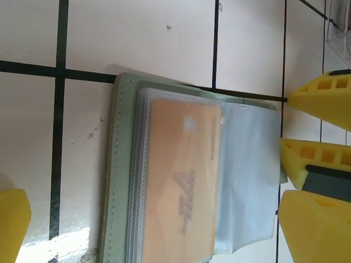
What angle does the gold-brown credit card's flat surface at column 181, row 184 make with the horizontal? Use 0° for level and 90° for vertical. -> 3 deg
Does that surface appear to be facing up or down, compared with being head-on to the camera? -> down
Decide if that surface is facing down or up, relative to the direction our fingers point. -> up
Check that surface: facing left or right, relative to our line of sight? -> right
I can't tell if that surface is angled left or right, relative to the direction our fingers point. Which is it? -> right
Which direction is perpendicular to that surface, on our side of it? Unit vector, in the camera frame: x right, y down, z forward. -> [0.67, 0.07, -0.74]
